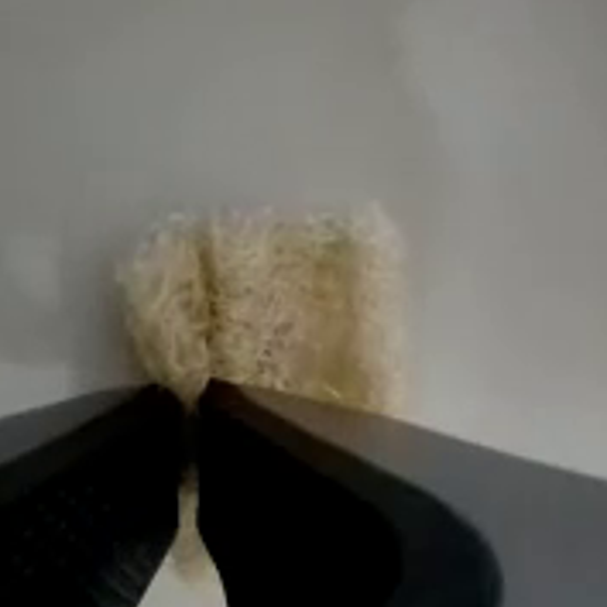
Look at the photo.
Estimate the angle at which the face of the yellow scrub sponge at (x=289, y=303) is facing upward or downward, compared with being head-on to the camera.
13° downward.
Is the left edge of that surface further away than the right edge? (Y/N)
N
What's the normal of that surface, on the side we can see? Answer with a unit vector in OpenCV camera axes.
(0.36, 0.21, -0.91)
